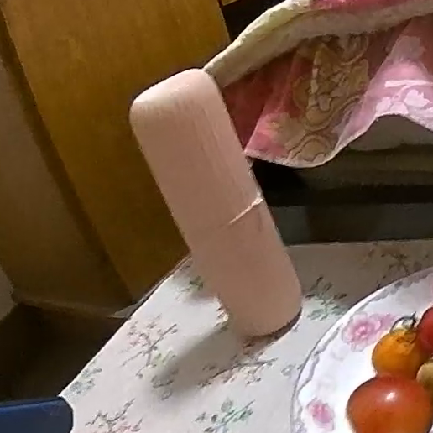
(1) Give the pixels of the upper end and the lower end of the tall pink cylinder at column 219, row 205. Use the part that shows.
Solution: column 164, row 79 and column 280, row 328
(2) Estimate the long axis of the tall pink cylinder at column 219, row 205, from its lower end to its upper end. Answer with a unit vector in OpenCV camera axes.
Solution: [-0.43, -0.83, -0.36]
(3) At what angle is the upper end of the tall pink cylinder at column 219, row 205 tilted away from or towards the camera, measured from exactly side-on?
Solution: 22 degrees towards.
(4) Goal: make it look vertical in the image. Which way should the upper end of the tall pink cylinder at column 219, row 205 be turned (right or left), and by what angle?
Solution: Turn it 25 degrees right.
